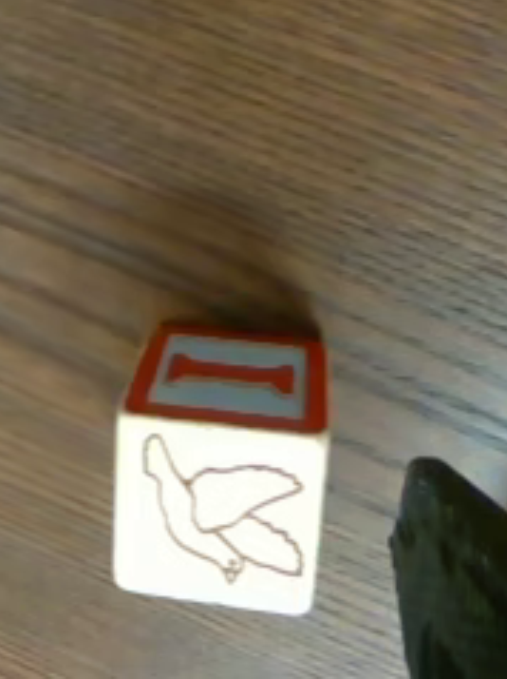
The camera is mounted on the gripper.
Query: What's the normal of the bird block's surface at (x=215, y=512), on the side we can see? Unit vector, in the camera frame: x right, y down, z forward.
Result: (-0.07, 0.44, -0.90)
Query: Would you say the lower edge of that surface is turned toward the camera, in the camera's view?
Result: No
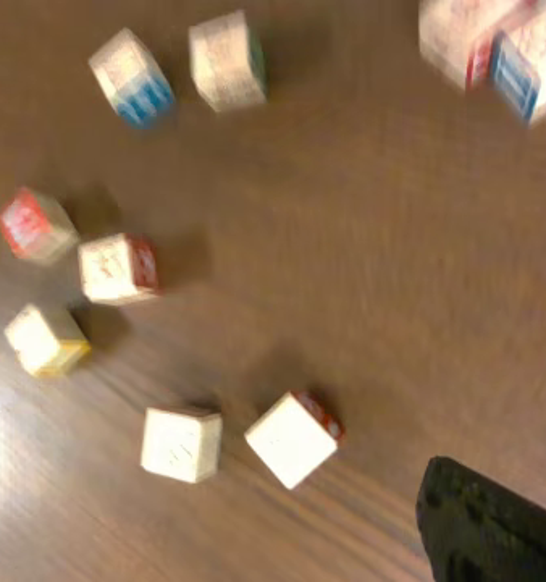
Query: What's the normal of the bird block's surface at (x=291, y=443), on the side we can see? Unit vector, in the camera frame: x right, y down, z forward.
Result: (-0.23, -0.09, -0.97)
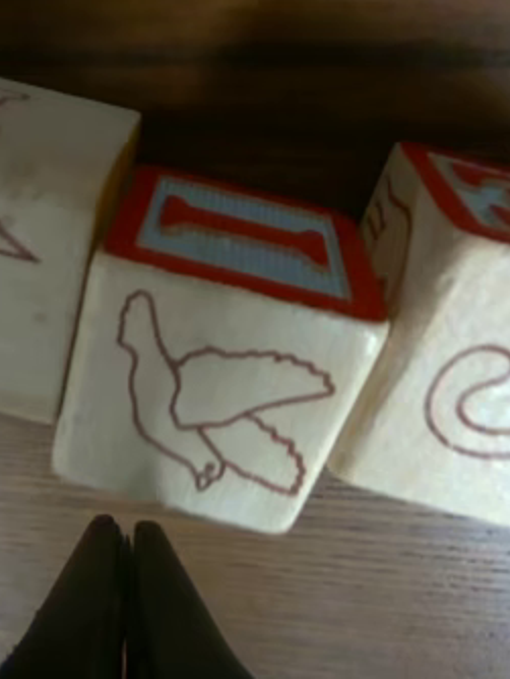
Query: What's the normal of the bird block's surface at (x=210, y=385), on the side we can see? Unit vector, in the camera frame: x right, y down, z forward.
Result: (0.00, 0.52, -0.85)
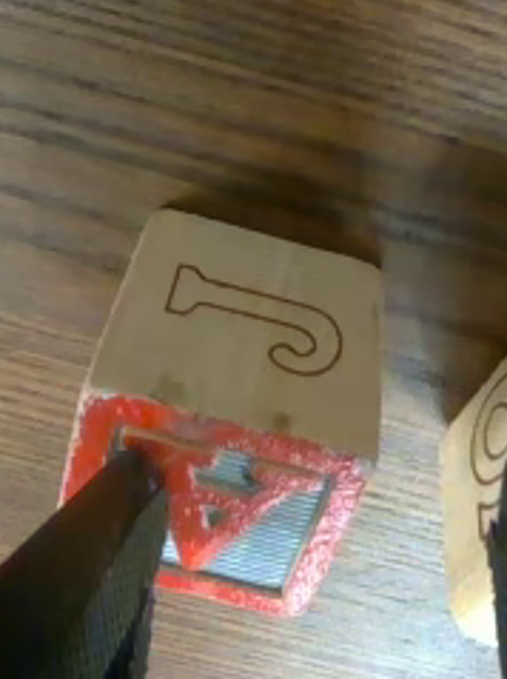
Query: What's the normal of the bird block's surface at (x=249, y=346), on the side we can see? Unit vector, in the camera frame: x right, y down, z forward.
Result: (0.21, -0.65, -0.73)
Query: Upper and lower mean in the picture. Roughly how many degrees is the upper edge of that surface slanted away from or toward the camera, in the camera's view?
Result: 41° away
